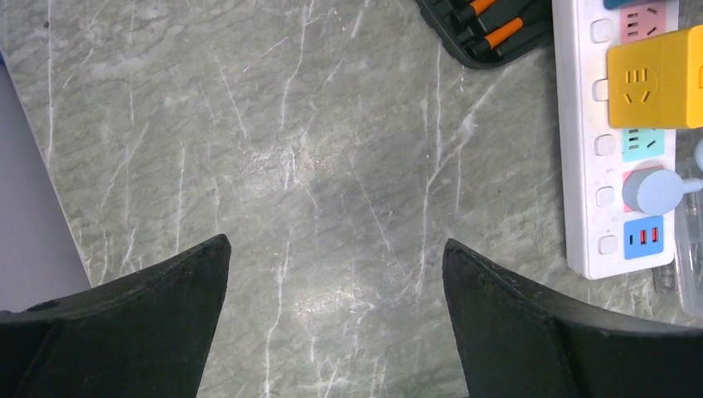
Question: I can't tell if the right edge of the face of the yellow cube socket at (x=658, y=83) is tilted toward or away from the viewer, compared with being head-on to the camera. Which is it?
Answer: Toward.

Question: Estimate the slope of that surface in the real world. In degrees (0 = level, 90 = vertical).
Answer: 83°.

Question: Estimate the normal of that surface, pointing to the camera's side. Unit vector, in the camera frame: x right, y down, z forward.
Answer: (-0.98, 0.19, -0.09)

